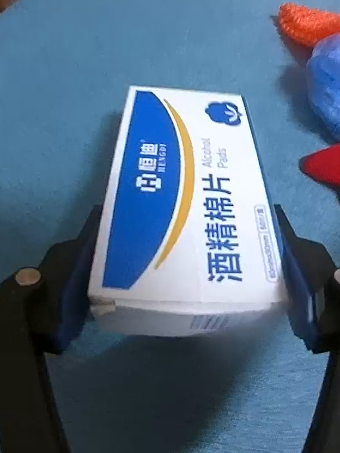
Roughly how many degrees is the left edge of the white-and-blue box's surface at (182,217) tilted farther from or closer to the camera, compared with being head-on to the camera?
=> 7 degrees closer to the camera
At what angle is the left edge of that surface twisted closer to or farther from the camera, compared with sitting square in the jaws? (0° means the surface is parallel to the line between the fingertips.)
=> 6 degrees closer to the camera
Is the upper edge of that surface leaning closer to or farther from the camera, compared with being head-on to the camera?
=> farther from the camera
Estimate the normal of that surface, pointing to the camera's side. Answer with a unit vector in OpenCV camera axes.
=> [0.08, -0.56, -0.82]
